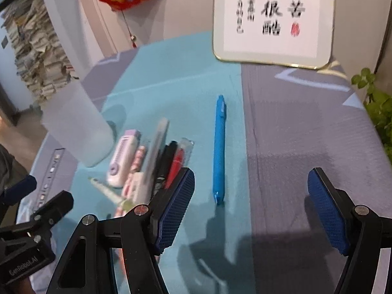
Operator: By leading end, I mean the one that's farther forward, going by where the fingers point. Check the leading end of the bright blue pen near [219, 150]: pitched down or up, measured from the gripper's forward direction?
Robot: up
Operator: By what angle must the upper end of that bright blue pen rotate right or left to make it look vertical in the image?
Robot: turn it left by 2 deg
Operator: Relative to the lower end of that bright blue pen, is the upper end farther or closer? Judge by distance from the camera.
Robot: farther
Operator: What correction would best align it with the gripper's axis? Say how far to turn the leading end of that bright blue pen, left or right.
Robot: turn it right by 5 deg
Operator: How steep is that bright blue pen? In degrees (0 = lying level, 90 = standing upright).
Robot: 0 deg
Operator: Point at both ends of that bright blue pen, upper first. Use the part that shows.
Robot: [221, 95] and [218, 205]
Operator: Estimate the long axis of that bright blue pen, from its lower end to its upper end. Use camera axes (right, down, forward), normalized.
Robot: (0.10, -0.83, 0.55)
